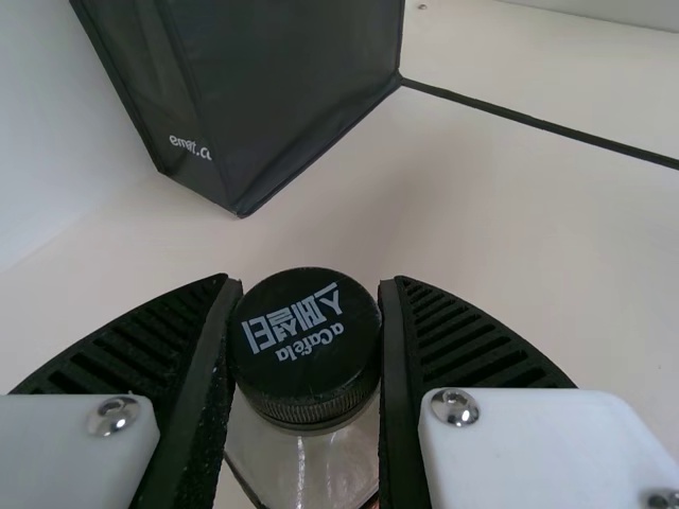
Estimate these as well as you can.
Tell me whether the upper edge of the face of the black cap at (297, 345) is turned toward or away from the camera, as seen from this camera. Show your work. Normal (right, down, forward): [-0.04, -0.60, -0.80]
Result: Away from the camera
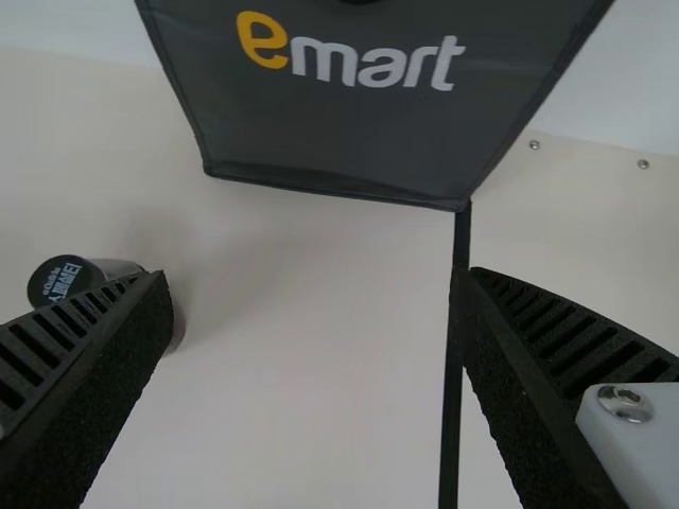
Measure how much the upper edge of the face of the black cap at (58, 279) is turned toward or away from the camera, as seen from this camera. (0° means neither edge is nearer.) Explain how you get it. Normal (right, down, forward): [0.09, -0.34, -0.94]
Result: 19° away from the camera
